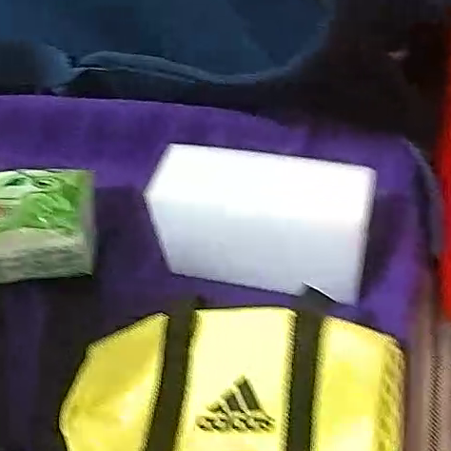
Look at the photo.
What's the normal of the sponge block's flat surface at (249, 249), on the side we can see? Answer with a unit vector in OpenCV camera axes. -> (-0.30, 0.72, -0.63)
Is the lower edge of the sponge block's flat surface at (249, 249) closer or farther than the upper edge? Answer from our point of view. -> farther
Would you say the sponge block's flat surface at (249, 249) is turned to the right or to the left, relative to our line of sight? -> left
